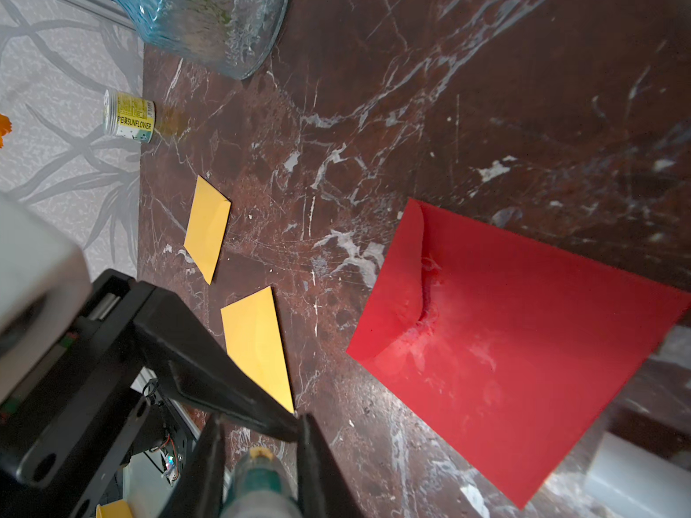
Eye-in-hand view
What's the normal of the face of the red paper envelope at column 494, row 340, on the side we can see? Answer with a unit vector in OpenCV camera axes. (-0.59, 0.01, -0.81)
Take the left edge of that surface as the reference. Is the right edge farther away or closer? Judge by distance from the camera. closer
